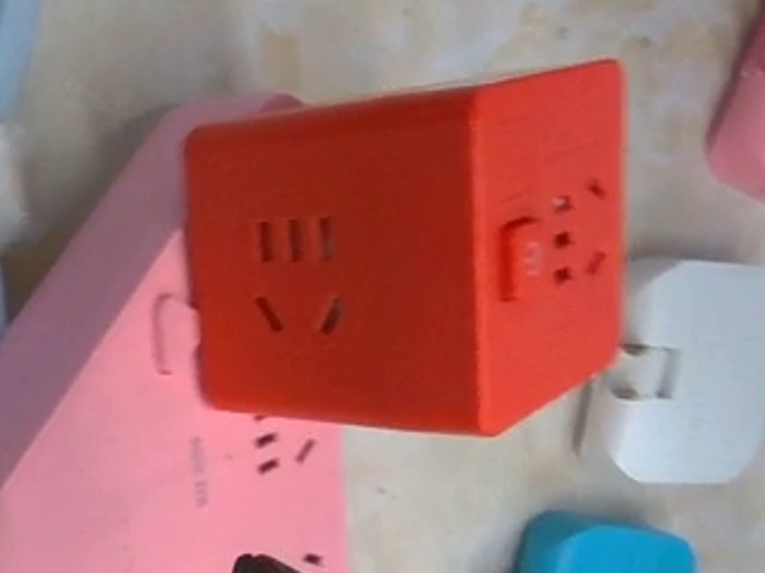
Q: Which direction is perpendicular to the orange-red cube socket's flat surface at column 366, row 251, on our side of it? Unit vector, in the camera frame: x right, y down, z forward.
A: x=-0.48, y=0.17, z=-0.86
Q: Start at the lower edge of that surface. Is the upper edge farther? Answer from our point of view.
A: No.
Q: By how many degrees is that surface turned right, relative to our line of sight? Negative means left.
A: -30
